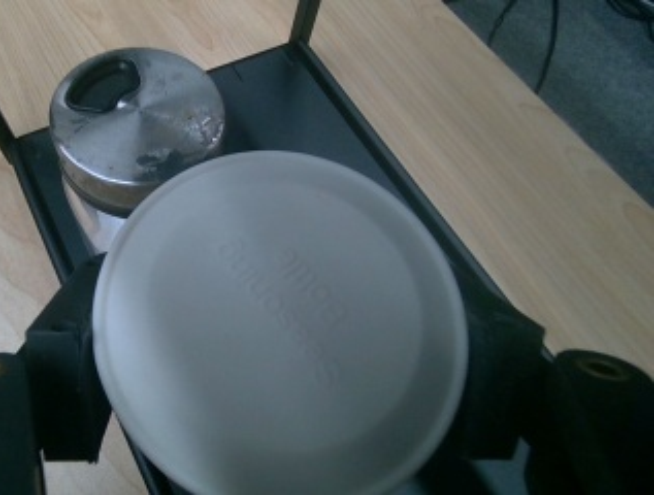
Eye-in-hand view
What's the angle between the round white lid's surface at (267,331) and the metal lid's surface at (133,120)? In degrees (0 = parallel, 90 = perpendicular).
4 deg

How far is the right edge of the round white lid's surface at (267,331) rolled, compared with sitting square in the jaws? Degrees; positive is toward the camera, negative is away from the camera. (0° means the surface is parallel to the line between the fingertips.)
0

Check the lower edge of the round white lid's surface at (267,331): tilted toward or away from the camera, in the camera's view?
toward the camera

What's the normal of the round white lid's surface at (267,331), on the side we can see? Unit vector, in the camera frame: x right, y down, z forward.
[0.22, -0.40, -0.89]

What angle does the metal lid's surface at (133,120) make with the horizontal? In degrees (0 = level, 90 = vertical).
2 deg

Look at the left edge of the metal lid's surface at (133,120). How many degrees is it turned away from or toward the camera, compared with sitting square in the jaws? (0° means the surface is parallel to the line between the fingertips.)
toward the camera by 4 deg

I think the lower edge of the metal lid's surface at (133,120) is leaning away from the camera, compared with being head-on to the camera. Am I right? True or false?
false

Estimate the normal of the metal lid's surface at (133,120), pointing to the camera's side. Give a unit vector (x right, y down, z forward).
[0.29, -0.39, -0.88]

